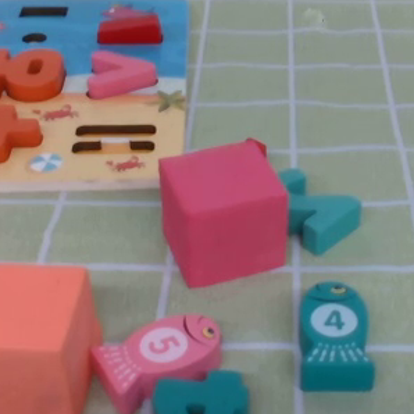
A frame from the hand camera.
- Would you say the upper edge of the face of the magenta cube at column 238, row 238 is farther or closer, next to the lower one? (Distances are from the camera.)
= closer
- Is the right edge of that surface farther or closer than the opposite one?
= farther
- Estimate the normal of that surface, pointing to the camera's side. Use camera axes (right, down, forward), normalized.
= x=0.30, y=0.63, z=-0.72
